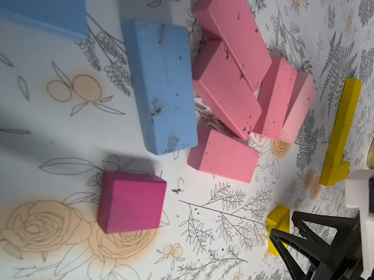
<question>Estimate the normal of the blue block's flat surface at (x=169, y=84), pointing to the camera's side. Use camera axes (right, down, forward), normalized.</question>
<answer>(0.55, 0.18, -0.82)</answer>
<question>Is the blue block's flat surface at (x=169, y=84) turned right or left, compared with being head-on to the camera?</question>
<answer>Right.</answer>
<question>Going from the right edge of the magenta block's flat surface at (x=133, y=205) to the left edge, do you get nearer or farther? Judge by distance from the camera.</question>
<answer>Nearer.</answer>
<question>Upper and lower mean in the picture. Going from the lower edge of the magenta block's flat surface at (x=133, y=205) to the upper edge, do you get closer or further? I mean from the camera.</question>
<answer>Closer.</answer>
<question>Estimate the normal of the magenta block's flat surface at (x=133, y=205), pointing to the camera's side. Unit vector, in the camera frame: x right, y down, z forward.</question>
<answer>(0.54, 0.16, -0.83)</answer>
